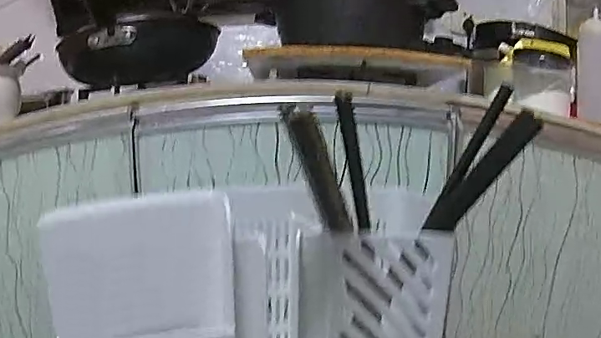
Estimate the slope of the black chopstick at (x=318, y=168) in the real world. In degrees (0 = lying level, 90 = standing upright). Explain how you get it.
Ends: upper (x=293, y=103); lower (x=341, y=235)
Axis, lower to upper (right, down, forward): x=-0.28, y=-0.76, z=-0.58
Up: x=0.02, y=-1.00, z=-0.03
Result: 51°
